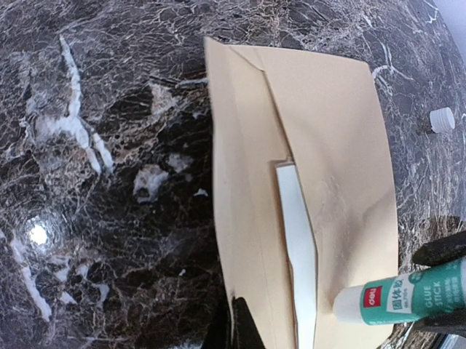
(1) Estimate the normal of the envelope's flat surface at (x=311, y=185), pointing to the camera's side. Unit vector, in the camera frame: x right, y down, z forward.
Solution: (0.38, -0.09, -0.92)
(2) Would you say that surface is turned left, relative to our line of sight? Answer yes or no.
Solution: No
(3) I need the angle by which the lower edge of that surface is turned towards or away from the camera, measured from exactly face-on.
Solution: 4° towards
